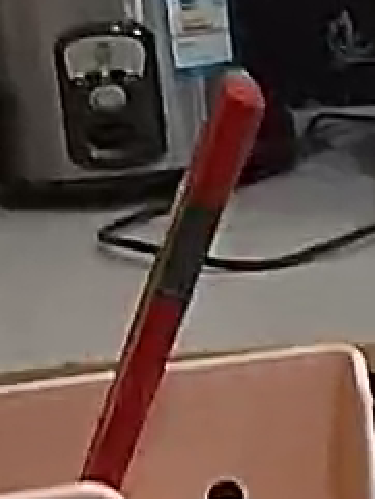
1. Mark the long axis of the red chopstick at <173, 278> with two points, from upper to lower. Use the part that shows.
<249, 73> and <99, 485>
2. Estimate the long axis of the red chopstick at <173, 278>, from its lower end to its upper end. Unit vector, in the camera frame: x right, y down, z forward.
x=0.33, y=-0.91, z=-0.25
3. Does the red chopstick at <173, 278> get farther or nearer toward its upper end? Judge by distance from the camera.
Nearer.
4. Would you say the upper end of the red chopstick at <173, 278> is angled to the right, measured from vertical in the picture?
Yes.
